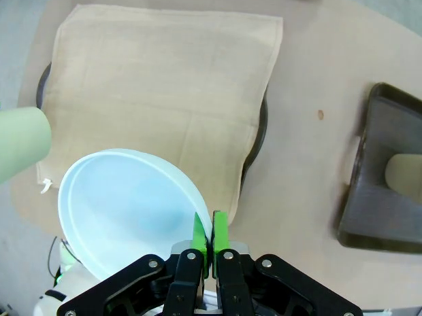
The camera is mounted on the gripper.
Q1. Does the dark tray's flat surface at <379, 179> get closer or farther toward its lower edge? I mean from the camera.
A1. farther

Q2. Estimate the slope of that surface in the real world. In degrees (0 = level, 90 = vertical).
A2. 1 degree

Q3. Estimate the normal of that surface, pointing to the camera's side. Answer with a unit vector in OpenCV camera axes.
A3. (-0.09, 0.10, -0.99)

